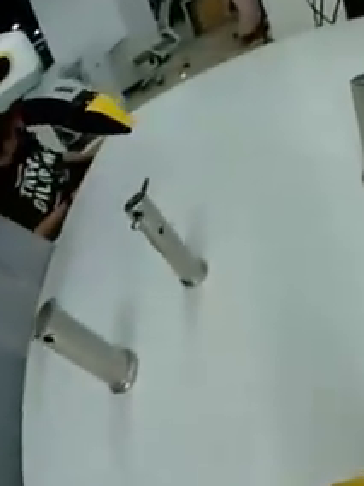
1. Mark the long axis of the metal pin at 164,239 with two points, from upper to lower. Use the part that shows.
129,196 and 202,281
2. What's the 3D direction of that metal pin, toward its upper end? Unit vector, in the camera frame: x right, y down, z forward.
(-0.54, -0.60, -0.58)
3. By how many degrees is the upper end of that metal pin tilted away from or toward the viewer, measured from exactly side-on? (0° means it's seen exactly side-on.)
toward the viewer by 34 degrees
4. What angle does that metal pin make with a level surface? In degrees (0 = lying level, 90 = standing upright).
88 degrees
